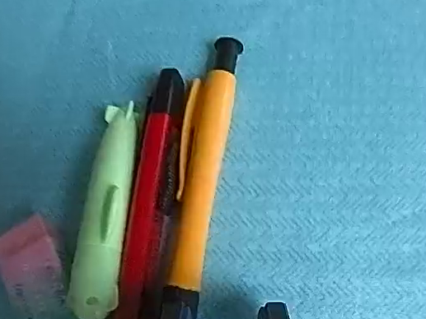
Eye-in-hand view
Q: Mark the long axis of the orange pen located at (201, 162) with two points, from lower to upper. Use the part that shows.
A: (181, 289) and (223, 36)
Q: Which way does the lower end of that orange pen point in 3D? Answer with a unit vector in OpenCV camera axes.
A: (-0.14, 0.92, -0.36)
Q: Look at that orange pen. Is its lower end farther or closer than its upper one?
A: closer
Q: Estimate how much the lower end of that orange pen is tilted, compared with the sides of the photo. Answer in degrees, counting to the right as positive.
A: -9
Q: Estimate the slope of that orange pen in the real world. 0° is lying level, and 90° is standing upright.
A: 0 deg
